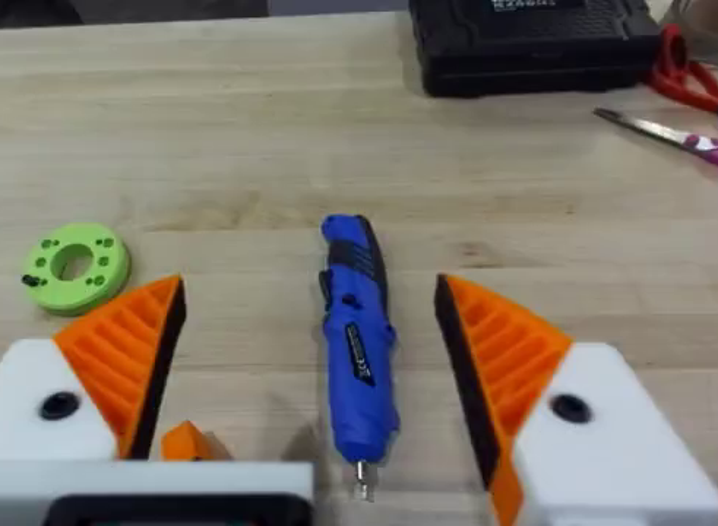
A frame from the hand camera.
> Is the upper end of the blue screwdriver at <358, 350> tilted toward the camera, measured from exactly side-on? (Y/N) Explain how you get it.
Ends: upper <350, 214>; lower <367, 500>
Axis, lower to upper (right, down, forward): [-0.06, -0.86, 0.51]
Result: N
